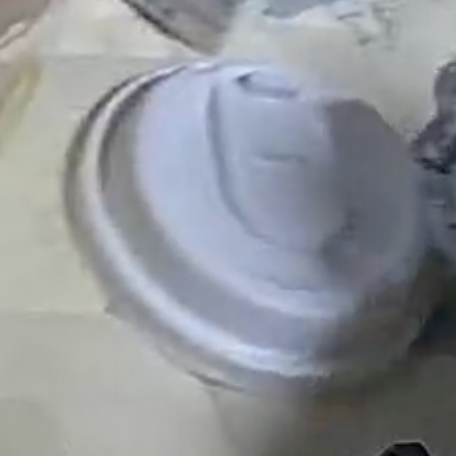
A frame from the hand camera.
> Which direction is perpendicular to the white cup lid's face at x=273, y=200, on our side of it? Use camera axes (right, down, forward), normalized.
[0.34, -0.54, -0.77]
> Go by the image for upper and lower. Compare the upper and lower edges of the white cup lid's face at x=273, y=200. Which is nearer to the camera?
Lower.
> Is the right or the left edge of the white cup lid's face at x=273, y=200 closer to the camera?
Left.
